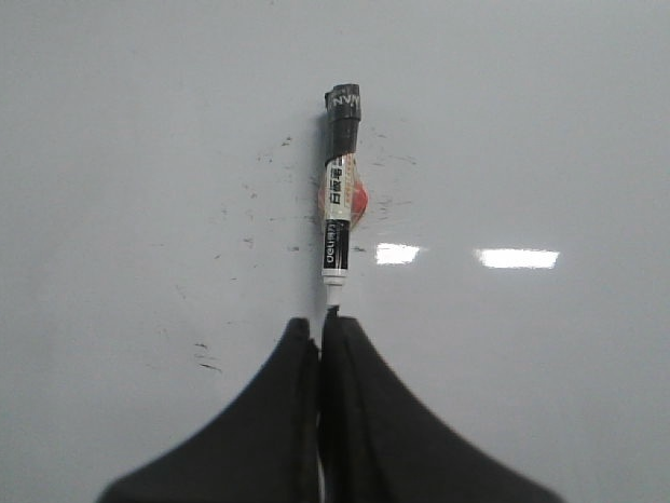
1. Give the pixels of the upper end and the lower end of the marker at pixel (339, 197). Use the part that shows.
(347, 84) and (332, 307)
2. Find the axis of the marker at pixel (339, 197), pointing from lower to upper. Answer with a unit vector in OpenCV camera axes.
[0.07, -0.99, 0.08]
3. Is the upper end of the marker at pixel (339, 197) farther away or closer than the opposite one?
Farther away
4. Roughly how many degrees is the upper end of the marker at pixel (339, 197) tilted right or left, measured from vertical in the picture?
4° right
